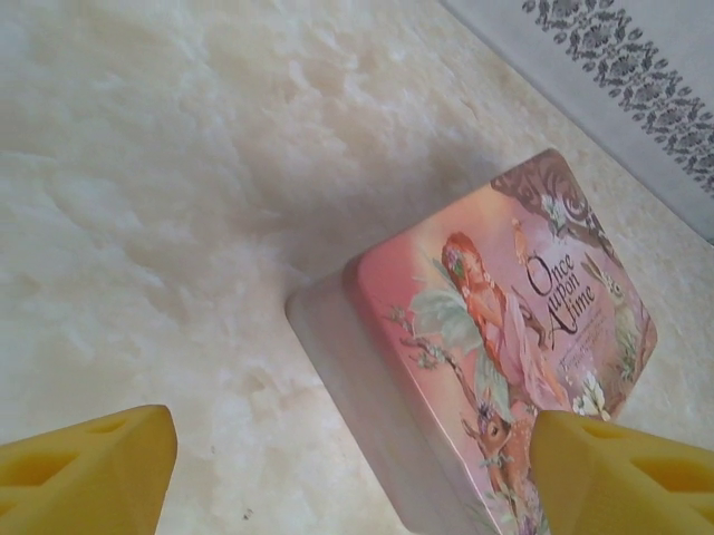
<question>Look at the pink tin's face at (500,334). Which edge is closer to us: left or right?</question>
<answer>The left edge.</answer>
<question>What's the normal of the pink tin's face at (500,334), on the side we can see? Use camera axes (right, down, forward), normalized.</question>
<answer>(0.56, -0.28, -0.78)</answer>
